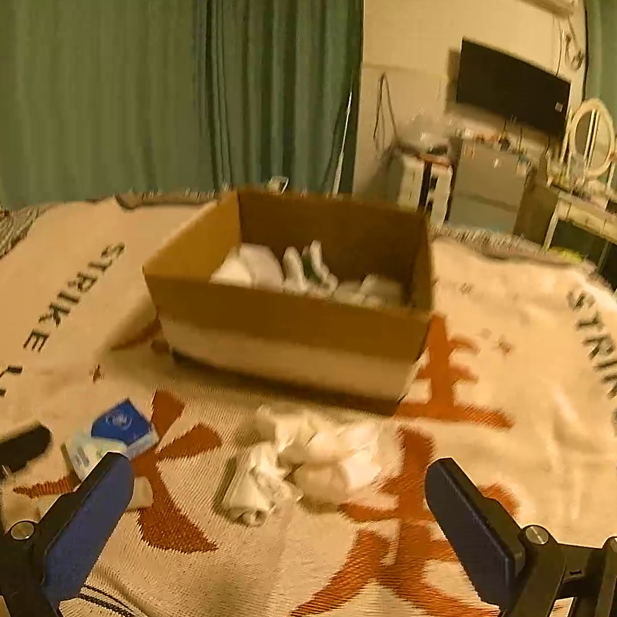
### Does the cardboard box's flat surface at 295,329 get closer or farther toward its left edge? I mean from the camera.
Farther.

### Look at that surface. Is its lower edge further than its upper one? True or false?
True.

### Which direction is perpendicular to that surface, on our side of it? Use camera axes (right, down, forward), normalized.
x=-0.22, y=0.57, z=-0.79

